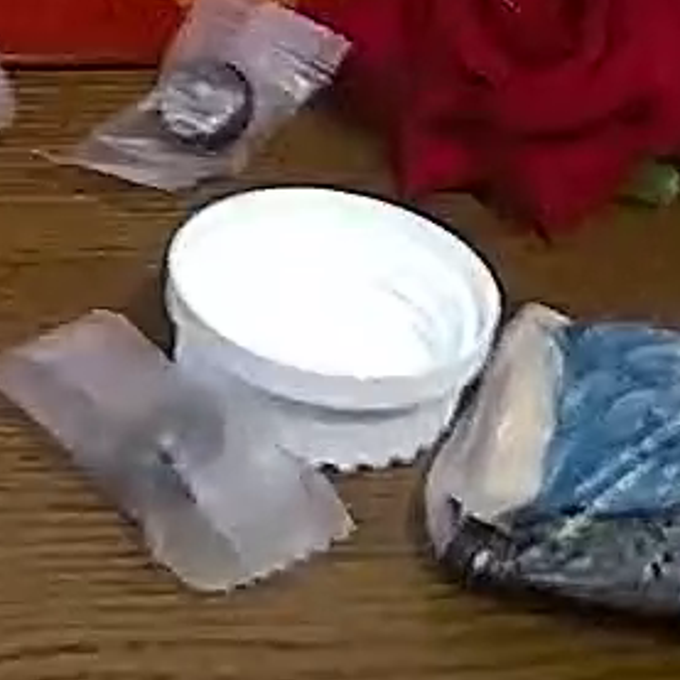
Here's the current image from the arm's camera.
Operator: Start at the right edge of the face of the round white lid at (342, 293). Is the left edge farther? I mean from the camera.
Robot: No.
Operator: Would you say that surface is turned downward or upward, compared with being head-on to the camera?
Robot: Upward.
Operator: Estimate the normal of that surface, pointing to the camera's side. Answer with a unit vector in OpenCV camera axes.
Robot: (0.19, -0.76, -0.62)
